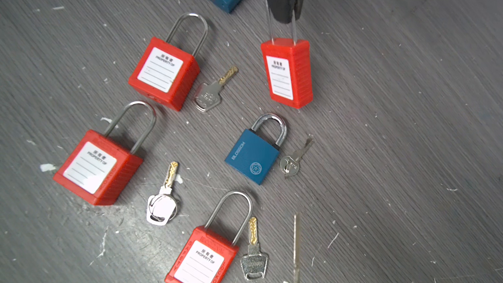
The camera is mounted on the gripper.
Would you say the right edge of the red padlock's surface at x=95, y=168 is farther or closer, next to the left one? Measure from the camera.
Closer.
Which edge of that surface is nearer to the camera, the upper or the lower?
Lower.
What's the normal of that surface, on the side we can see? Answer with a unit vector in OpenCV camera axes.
[-0.08, -0.25, -0.96]
